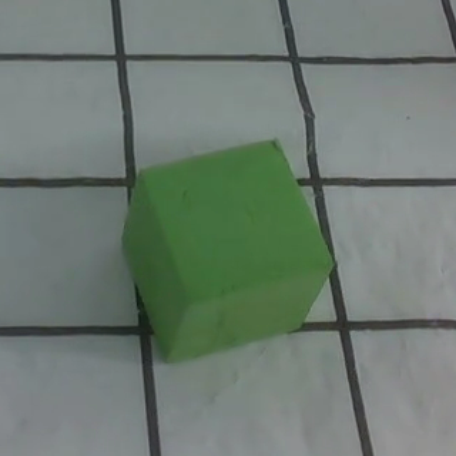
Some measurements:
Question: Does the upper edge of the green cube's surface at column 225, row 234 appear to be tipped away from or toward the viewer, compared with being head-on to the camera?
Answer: away

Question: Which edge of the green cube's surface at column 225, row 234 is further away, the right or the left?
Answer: right

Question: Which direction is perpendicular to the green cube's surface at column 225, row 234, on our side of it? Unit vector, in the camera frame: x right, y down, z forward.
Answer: (0.19, -0.45, -0.87)

